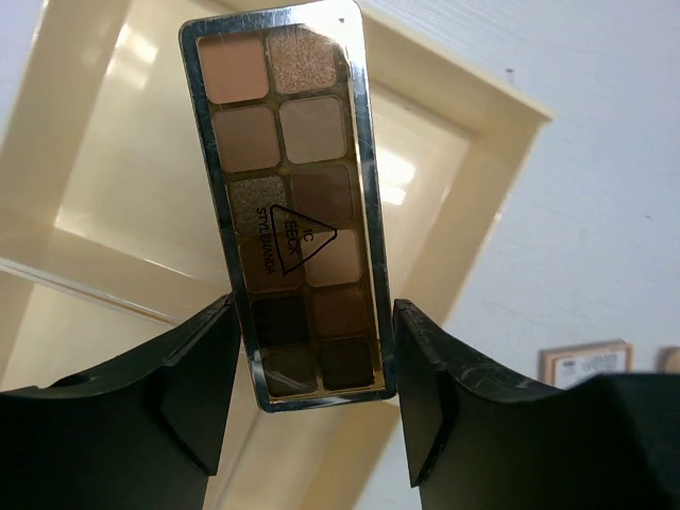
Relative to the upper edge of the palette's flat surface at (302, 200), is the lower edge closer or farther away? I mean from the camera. farther away
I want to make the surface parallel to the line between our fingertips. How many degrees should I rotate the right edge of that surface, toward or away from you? turn it 3 degrees toward me
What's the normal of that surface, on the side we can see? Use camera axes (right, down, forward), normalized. (0.05, 0.31, -0.95)
